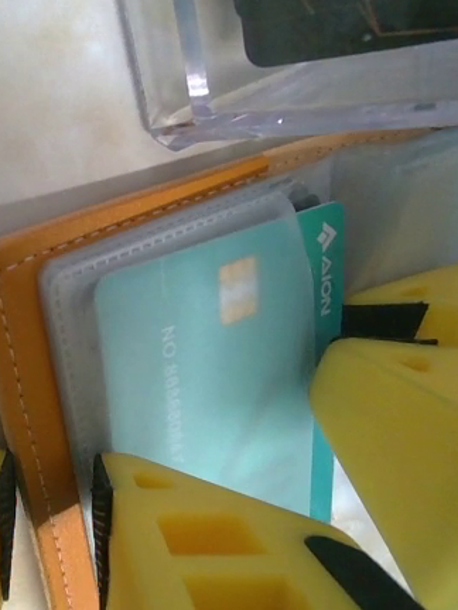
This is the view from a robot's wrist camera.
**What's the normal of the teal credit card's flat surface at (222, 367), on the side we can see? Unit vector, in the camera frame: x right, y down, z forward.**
[0.67, 0.29, -0.68]

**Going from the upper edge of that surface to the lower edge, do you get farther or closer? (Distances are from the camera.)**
farther

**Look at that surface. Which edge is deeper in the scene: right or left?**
right

